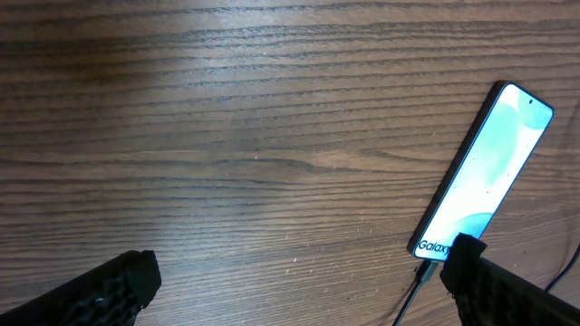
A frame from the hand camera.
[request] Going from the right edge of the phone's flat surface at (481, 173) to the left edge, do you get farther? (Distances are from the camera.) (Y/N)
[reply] N
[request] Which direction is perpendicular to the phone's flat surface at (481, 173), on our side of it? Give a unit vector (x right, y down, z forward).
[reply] x=0.31, y=0.35, z=-0.88
